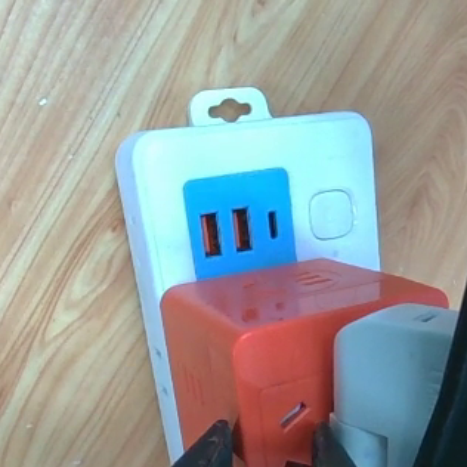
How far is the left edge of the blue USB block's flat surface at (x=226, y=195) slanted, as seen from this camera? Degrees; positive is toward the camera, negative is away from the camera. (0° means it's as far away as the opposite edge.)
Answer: 17
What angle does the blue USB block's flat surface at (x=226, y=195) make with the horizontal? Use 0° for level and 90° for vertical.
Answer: 4 degrees
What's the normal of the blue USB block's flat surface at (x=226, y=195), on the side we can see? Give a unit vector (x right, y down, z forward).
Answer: [0.30, 0.03, -0.95]
